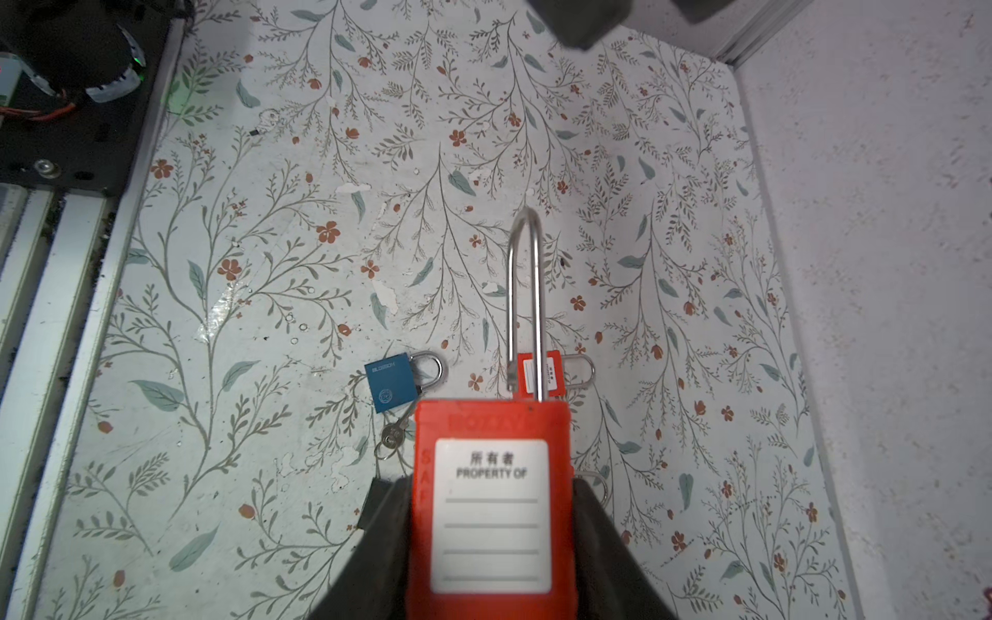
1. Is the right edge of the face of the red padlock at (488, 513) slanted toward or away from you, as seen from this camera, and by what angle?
1° away
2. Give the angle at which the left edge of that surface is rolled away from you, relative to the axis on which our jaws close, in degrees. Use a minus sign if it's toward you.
-1
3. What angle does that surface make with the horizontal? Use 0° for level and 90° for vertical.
16°
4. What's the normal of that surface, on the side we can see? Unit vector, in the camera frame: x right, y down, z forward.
(0.04, -0.19, -0.98)
